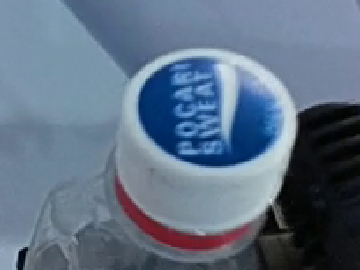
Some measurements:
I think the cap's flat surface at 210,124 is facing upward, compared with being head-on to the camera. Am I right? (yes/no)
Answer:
Yes.
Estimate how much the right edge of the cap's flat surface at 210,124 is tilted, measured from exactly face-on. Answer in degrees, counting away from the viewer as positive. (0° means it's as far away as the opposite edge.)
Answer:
3
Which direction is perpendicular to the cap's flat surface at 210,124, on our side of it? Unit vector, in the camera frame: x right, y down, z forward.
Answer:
[0.00, -0.54, -0.84]
